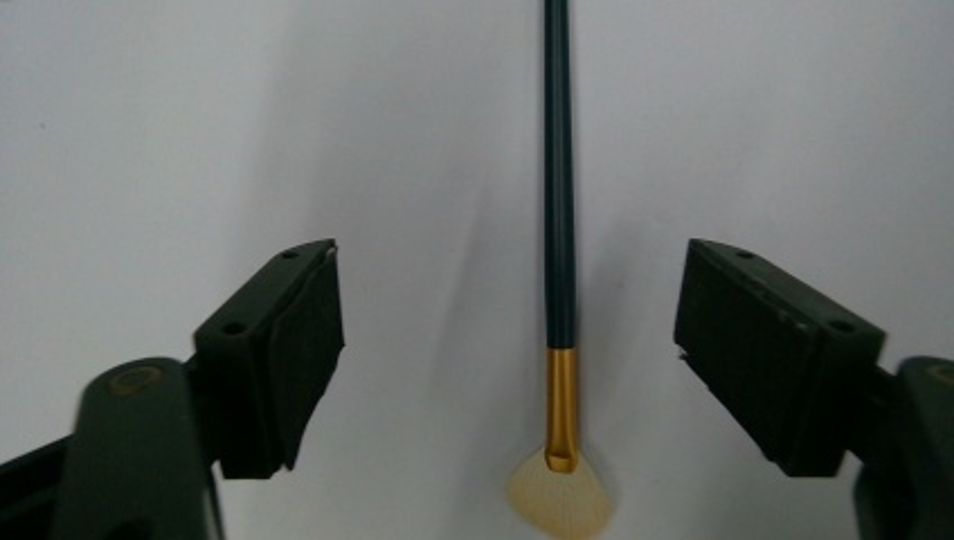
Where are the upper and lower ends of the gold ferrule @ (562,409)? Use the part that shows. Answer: (561,349) and (562,473)
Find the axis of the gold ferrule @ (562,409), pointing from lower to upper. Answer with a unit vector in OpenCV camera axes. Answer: (-0.04, -0.99, -0.15)
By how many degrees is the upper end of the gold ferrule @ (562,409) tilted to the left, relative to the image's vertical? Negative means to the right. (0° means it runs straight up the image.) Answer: 1
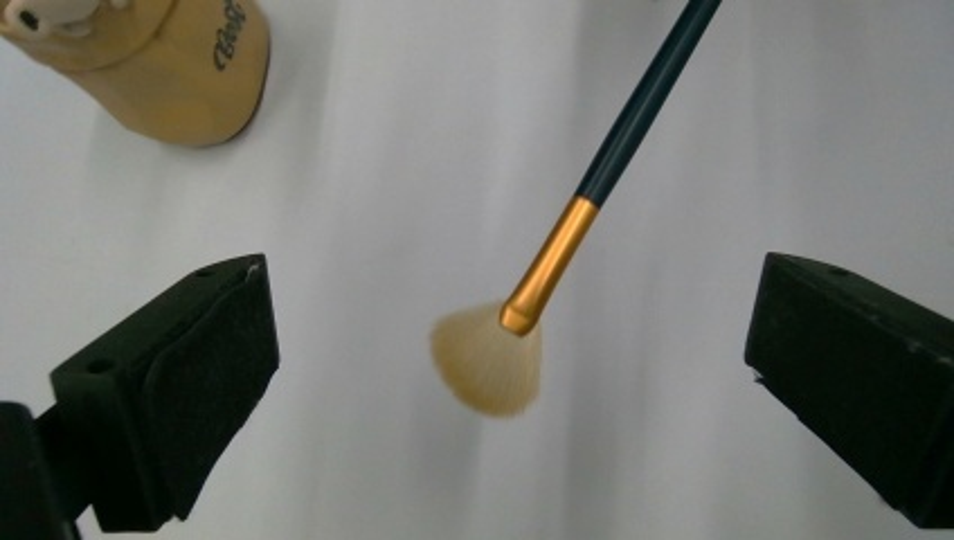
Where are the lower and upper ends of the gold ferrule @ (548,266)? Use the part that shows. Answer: (510,330) and (588,200)
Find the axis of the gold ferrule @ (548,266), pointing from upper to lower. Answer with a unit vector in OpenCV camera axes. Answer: (-0.51, 0.86, 0.04)
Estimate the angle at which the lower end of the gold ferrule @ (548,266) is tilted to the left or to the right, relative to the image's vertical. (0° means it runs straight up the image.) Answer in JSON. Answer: {"direction": "left", "degrees": 31}
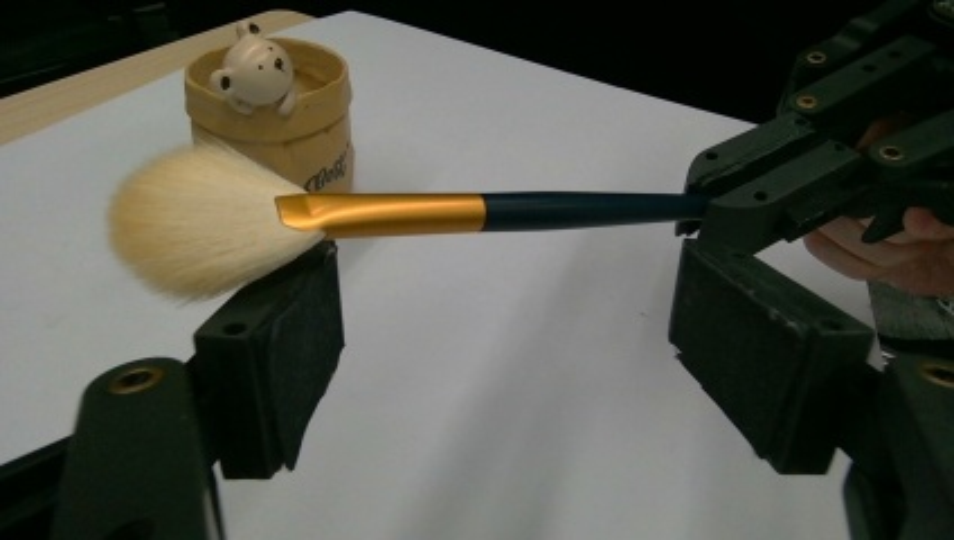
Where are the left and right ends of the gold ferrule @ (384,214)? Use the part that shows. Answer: (276,215) and (484,213)
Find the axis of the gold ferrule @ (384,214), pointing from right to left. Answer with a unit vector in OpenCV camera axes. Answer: (-0.88, 0.06, -0.48)
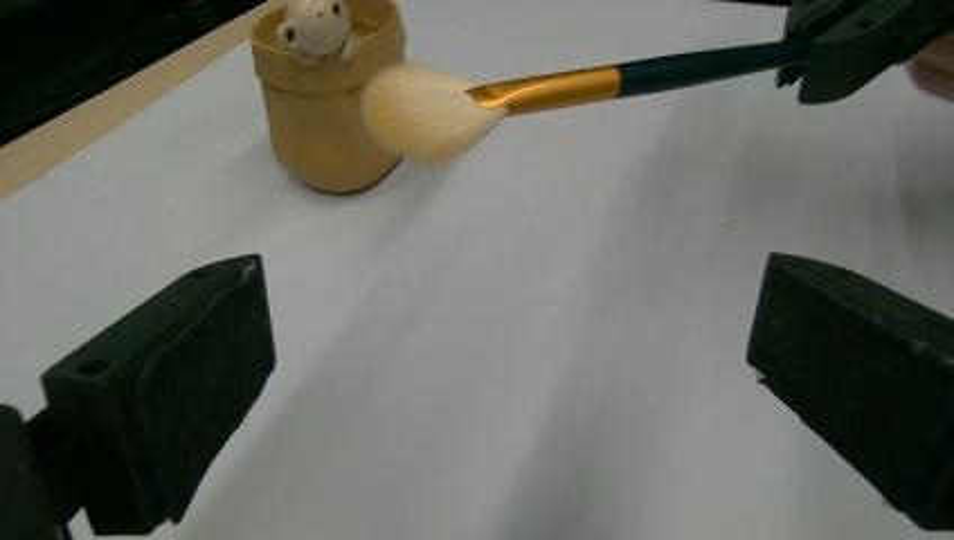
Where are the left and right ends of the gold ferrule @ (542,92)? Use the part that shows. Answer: (468,101) and (620,83)
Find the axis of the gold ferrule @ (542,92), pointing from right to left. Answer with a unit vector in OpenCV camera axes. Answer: (-0.89, 0.25, -0.39)
